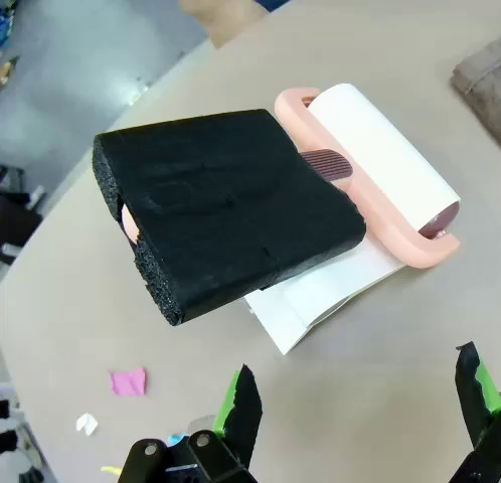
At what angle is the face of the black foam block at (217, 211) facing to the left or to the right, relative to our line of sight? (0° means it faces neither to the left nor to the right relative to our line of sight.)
17° to the right
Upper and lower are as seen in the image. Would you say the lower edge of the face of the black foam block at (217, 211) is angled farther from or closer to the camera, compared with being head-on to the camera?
Closer to the camera
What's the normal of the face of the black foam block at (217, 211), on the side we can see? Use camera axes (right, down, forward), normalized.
(0.31, -0.53, -0.79)
